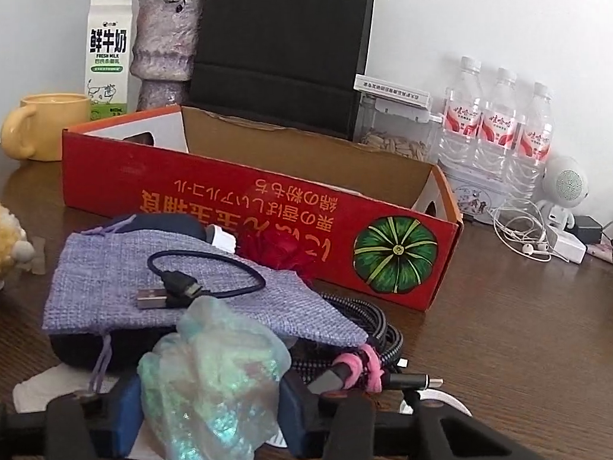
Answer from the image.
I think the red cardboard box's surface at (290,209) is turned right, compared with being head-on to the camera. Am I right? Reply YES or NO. NO
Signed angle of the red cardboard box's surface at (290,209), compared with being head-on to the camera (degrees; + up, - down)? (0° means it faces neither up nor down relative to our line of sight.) -19
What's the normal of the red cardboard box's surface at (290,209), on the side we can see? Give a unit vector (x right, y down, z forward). x=-0.21, y=0.36, z=-0.91
